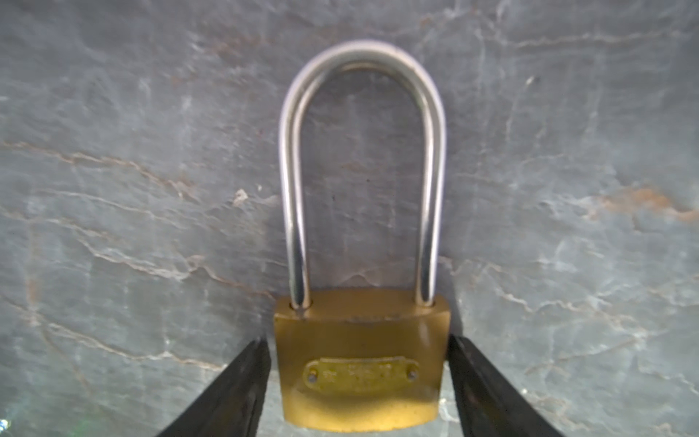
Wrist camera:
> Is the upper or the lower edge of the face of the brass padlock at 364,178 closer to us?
upper
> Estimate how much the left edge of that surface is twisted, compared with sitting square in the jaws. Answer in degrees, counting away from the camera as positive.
1
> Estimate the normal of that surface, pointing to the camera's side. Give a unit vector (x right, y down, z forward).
(-0.01, 0.31, -0.95)
